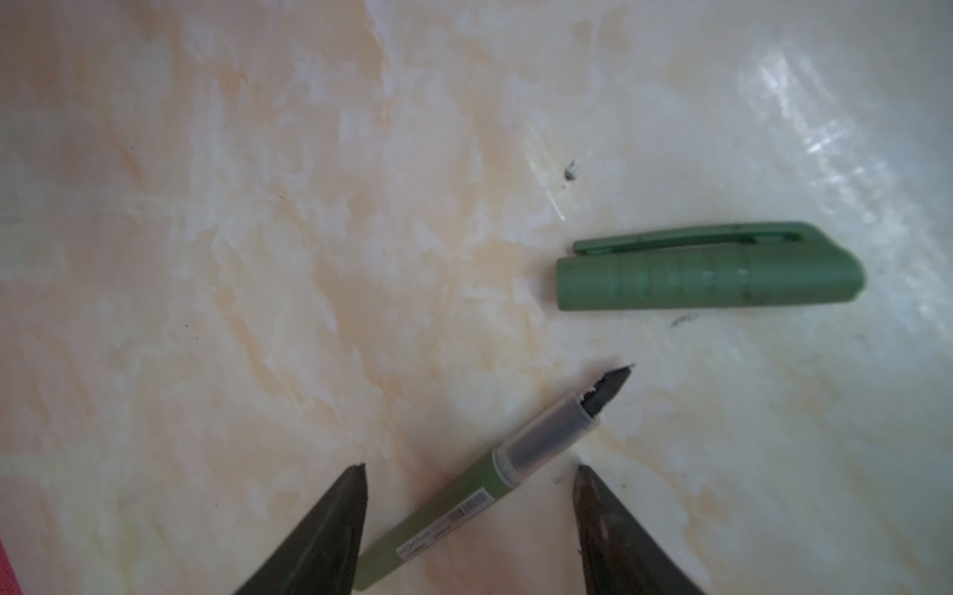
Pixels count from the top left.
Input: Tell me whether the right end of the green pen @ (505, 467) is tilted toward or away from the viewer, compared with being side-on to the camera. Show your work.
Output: Ends: right (634, 369); left (352, 583)
Axis, left to right (right, down, forward): x=0.68, y=-0.66, z=-0.32
Result: Toward the viewer.
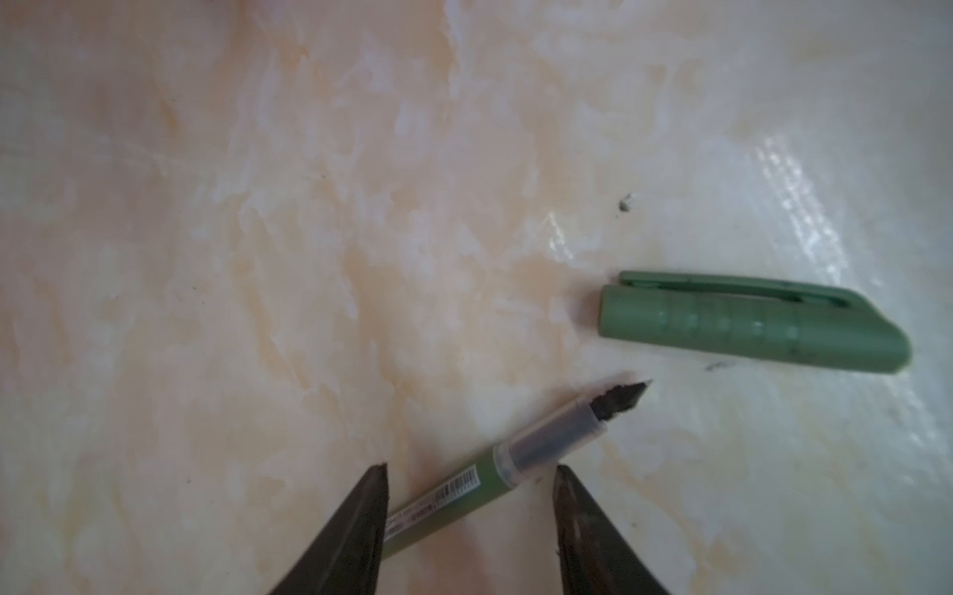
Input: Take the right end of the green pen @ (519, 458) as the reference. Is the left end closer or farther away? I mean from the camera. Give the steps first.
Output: Ends: left (378, 542); right (649, 379)
Axis, right to left (right, down, forward): x=-0.79, y=0.57, z=0.23
Result: Farther away.
